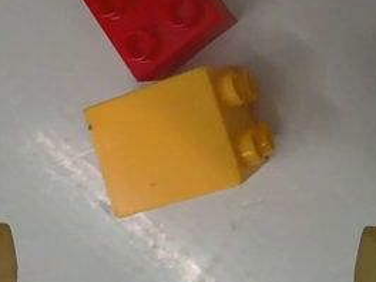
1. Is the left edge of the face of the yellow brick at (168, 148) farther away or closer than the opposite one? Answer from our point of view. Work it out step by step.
Normal (right, down, forward): (-0.33, 0.13, -0.93)
Result: Farther away
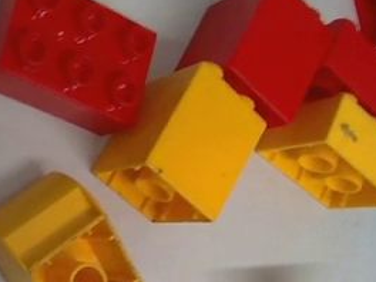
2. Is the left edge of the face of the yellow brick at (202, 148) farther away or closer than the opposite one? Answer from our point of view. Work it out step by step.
Normal (right, down, forward): (0.63, -0.13, -0.76)
Result: Closer
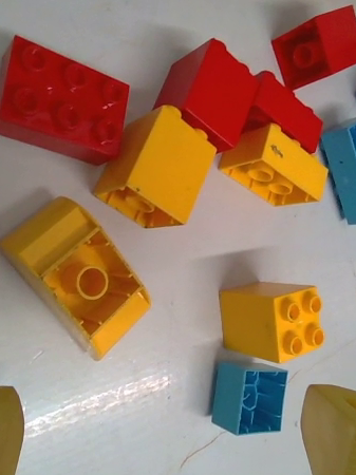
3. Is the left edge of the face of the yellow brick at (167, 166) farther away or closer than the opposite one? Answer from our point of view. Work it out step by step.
Normal (right, down, forward): (0.58, -0.04, -0.81)
Result: Closer
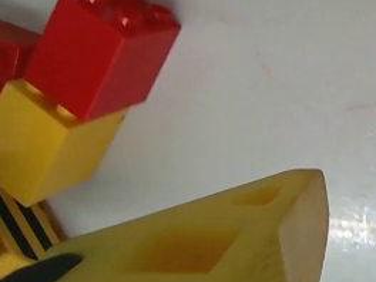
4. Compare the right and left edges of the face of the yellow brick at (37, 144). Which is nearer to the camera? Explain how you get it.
Normal (right, down, forward): (-0.55, 0.28, -0.79)
Result: The right edge
